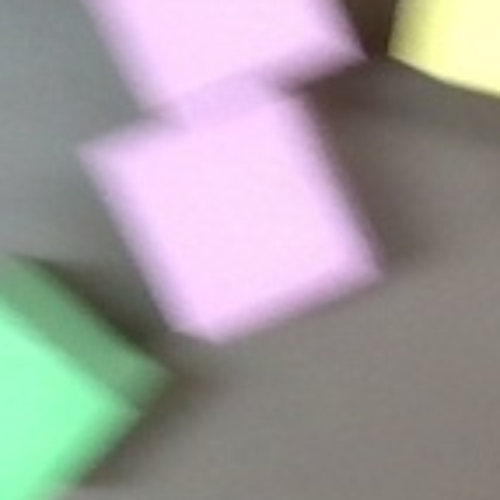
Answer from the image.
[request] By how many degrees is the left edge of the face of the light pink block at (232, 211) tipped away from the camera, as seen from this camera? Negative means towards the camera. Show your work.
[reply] Normal (right, down, forward): x=-0.13, y=0.11, z=-0.99
Result: 8
